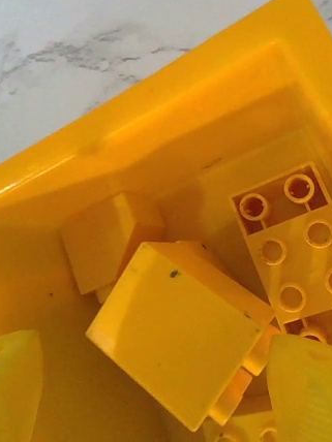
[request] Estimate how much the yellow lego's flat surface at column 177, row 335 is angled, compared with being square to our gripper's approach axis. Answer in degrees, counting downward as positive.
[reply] -29
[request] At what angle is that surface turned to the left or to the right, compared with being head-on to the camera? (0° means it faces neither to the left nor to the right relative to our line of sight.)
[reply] 13° left
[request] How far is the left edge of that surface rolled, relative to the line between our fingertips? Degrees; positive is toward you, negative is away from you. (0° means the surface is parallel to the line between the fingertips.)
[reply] -15
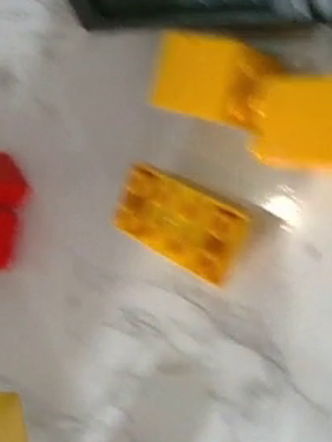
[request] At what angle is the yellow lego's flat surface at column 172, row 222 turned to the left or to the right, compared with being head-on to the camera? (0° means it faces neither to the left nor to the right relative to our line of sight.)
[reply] 36° left
